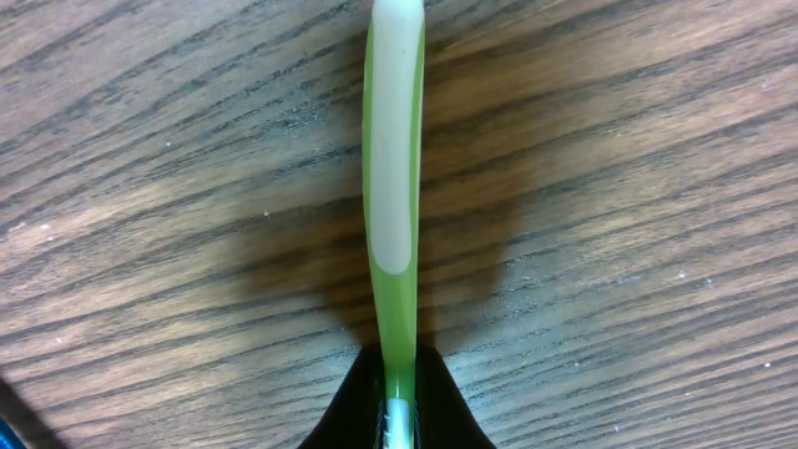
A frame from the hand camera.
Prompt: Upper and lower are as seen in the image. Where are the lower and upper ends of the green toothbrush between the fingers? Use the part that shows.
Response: [401, 448] and [386, 0]

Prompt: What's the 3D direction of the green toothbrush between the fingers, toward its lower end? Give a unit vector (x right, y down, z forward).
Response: x=0.03, y=0.95, z=0.32

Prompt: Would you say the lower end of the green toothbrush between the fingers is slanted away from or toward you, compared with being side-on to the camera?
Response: Away

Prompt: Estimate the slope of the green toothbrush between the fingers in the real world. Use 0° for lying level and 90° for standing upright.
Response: 4 degrees

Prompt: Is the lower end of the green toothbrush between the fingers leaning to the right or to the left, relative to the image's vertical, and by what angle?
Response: 2 degrees right

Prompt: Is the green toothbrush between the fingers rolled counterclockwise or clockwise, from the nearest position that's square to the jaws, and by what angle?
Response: 2 degrees CCW

